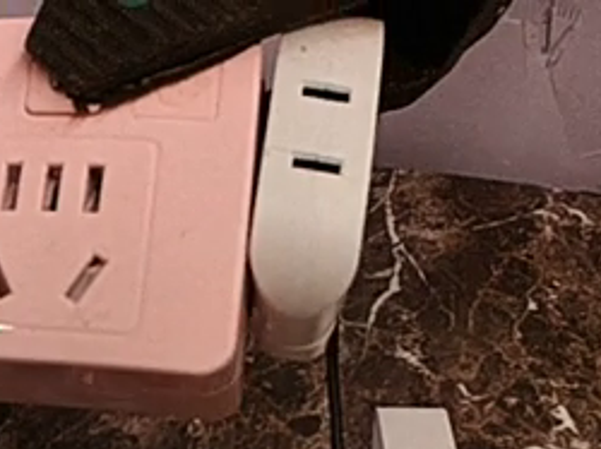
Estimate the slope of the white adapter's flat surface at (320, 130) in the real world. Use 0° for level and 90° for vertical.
42 degrees

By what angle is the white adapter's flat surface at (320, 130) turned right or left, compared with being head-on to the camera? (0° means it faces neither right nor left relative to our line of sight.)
right by 4 degrees

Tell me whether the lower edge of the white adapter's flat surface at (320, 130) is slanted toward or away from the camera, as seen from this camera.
toward

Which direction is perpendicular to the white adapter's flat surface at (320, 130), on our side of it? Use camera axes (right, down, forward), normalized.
x=0.04, y=-0.30, z=-0.95

